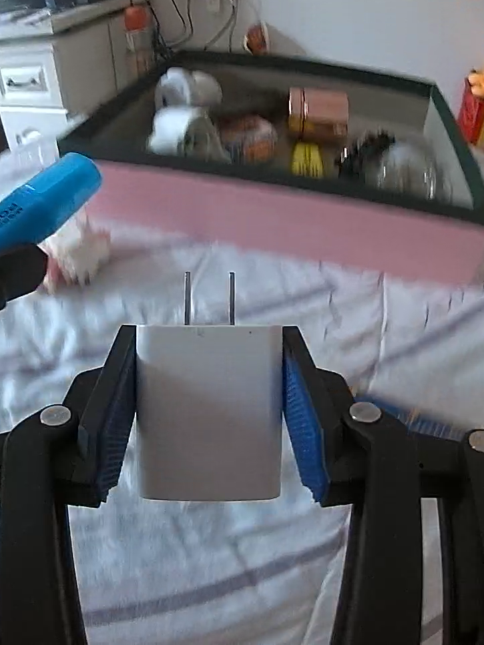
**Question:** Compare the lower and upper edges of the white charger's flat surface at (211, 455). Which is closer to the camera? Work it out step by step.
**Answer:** Normal (right, down, forward): x=0.00, y=0.14, z=-0.99
Result: upper

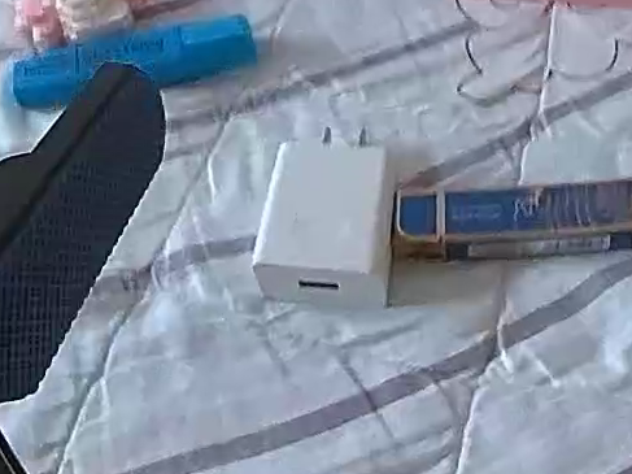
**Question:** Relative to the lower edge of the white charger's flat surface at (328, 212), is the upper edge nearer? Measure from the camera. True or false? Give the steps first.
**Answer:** Normal (right, down, forward): x=-0.14, y=-0.53, z=-0.84
Result: false

